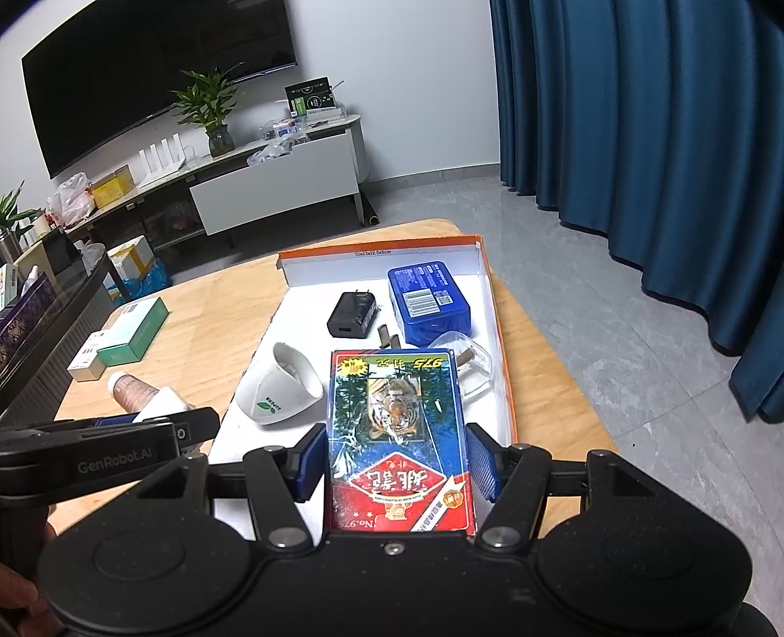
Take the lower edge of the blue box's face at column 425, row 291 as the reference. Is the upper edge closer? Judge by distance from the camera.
Nope.
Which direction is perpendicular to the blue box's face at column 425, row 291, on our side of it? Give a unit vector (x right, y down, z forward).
[-0.12, -0.76, -0.64]
